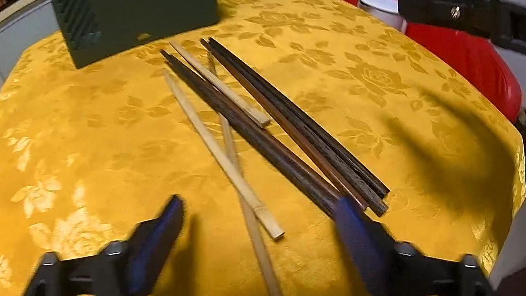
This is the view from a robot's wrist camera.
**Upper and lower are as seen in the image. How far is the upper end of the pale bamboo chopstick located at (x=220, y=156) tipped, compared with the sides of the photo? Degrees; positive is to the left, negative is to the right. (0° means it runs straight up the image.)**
35

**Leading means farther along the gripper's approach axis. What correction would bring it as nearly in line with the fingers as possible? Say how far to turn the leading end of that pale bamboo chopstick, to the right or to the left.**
turn it 36° right

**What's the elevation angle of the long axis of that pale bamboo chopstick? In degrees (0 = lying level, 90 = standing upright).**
4°

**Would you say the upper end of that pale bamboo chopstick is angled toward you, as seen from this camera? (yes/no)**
no

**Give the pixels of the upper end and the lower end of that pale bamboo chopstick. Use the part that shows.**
(x=164, y=72) and (x=281, y=237)

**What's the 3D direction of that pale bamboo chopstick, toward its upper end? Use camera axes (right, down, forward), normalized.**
[-0.55, -0.61, 0.57]

